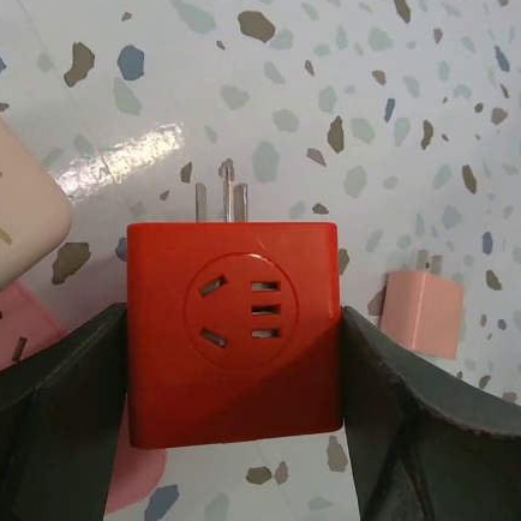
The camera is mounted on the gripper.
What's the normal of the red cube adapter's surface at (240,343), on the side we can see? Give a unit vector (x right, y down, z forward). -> [0.18, -0.05, -0.98]
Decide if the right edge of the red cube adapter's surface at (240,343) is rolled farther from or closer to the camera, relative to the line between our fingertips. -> farther from the camera
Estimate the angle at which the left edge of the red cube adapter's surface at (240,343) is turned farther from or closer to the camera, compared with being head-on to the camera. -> 8 deg closer to the camera
